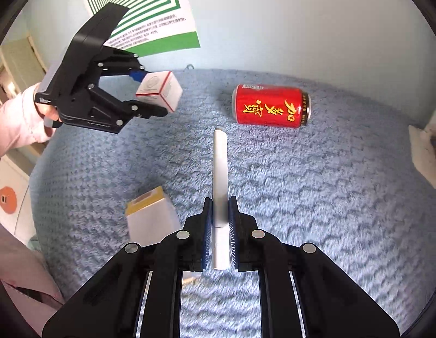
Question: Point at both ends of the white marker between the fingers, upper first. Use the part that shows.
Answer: (x=219, y=127) and (x=221, y=270)

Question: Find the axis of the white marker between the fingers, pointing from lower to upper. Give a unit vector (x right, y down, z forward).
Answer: x=0.00, y=-0.91, z=0.43

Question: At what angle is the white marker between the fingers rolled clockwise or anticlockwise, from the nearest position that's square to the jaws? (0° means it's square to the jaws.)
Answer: Anticlockwise by 1 degree.

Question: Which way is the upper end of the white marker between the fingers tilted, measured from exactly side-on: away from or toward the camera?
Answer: Away.

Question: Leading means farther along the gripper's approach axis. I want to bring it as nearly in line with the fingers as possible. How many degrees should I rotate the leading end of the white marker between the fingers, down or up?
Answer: Turn it down by 48 degrees.

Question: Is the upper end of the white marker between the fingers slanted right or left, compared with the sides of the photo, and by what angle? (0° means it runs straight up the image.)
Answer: Left by 1 degree.

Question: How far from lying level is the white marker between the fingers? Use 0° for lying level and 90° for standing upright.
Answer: 5 degrees.

